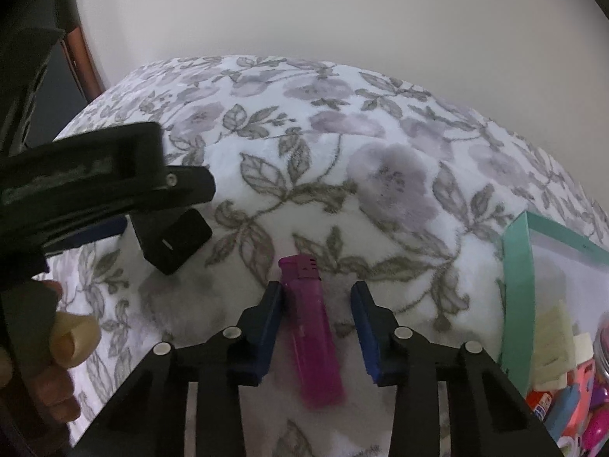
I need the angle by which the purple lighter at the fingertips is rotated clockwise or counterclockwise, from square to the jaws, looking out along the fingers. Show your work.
Ends: upper [295, 255]; lower [328, 407]
Axis, lower to upper (right, down, forward): (-0.19, -0.89, 0.41)
Fingers: (0.04, -0.27, 0.96)
Result: counterclockwise by 16°

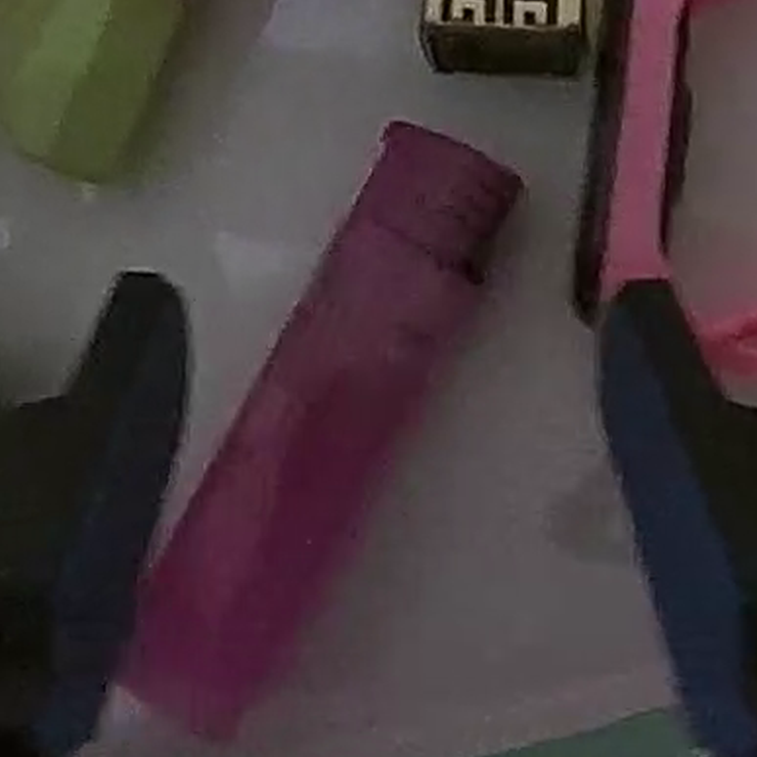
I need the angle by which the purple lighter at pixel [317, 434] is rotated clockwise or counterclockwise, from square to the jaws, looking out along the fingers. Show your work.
Ends: upper [458, 141]; lower [172, 721]
Axis, lower to upper (right, down, forward): (0.43, -0.90, 0.00)
Fingers: (0.00, -0.55, 0.84)
Result: clockwise by 29°

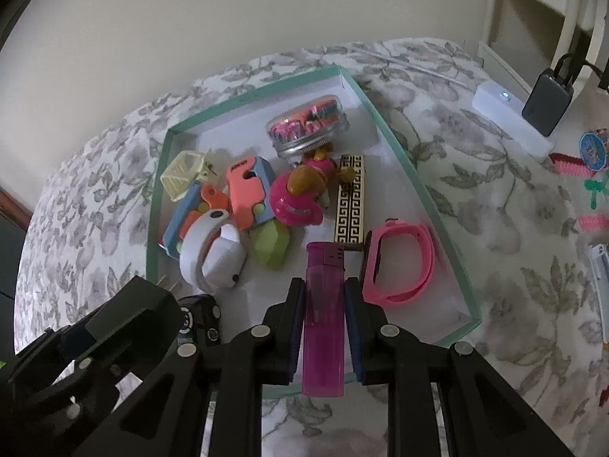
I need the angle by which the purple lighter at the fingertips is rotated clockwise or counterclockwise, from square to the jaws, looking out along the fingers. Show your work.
Ends: upper [326, 242]; lower [323, 397]
Axis, lower to upper (right, down, forward): (0.05, -0.90, 0.44)
Fingers: (0.07, -0.29, 0.96)
Result: clockwise by 1°

